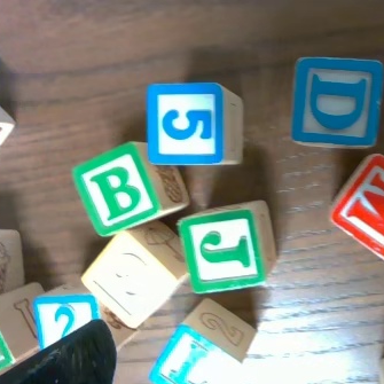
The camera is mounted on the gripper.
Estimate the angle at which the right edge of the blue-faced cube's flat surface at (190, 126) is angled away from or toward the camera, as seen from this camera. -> 21° toward
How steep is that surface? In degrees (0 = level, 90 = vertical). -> 0°
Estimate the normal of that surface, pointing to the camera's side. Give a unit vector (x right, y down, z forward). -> x=-0.36, y=0.07, z=-0.93
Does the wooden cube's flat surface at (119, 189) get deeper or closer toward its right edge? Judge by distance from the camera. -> Closer
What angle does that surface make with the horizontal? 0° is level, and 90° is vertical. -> 0°
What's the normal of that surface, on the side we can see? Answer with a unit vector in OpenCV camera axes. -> x=-0.36, y=0.08, z=-0.93
